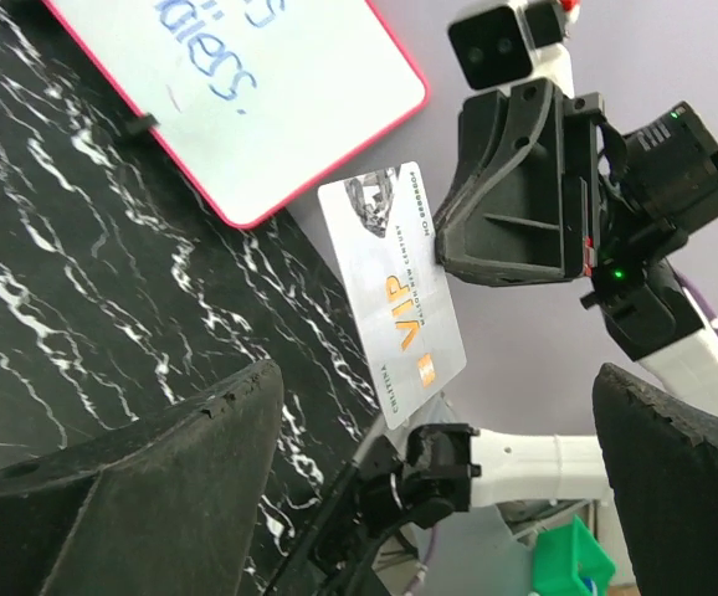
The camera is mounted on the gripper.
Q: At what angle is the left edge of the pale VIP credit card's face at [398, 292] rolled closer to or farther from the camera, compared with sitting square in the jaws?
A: 54 degrees closer
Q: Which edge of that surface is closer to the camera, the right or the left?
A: left
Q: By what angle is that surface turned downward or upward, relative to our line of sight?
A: 4 degrees up
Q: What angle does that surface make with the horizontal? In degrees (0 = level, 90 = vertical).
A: 27 degrees
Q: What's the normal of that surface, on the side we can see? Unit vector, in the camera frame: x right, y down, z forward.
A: [0.71, -0.04, -0.70]
